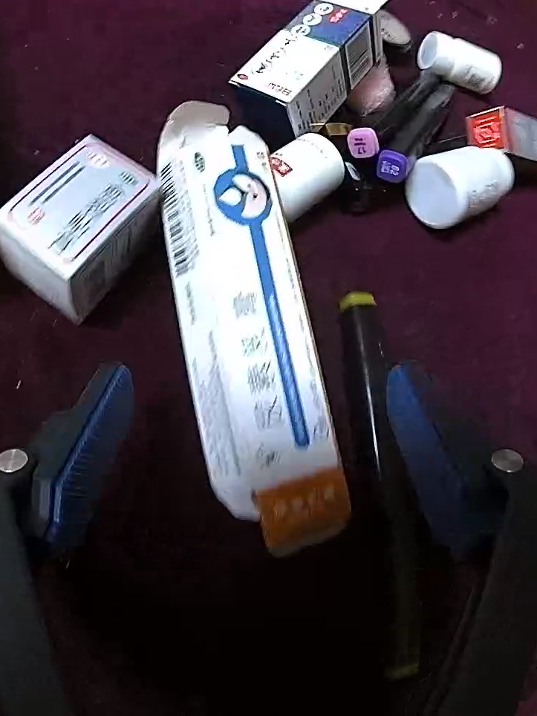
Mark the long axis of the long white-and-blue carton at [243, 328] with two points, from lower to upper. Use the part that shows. [292, 554] and [199, 99]
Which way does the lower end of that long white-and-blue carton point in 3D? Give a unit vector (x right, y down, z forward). (0.21, 0.98, -0.03)
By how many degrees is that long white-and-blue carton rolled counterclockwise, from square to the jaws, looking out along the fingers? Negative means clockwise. 14
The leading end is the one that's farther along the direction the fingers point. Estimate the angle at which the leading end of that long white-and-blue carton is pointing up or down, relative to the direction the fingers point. up by 59 degrees
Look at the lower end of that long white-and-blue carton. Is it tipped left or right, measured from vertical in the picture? right
